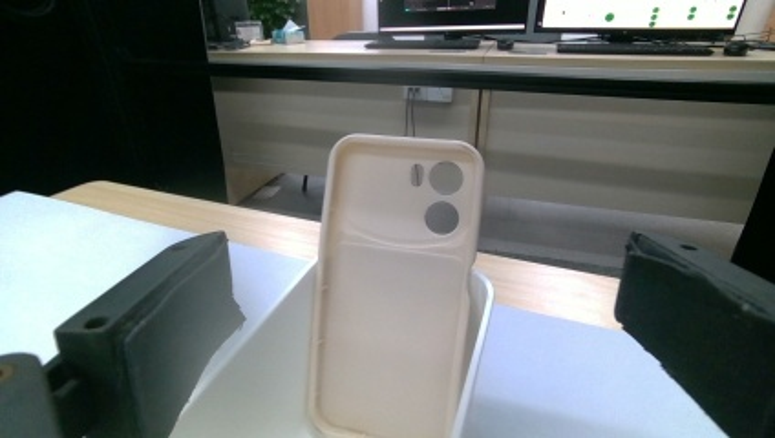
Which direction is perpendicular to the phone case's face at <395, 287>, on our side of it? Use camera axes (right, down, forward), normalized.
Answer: [-0.21, 0.01, -0.98]
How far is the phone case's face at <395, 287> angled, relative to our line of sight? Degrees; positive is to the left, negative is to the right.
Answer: 11
